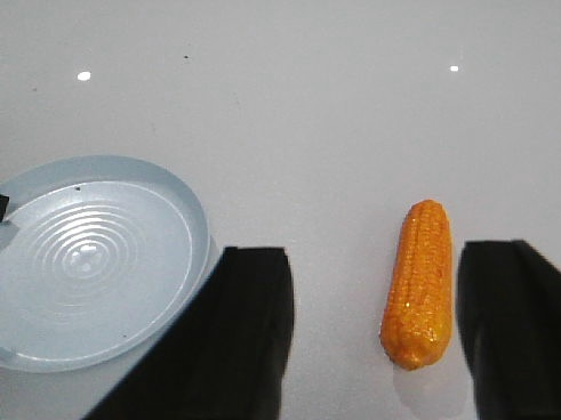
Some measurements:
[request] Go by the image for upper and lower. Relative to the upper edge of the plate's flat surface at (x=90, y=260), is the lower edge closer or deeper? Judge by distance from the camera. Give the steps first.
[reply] Normal (right, down, forward): [-0.15, -0.62, -0.77]
Result: closer
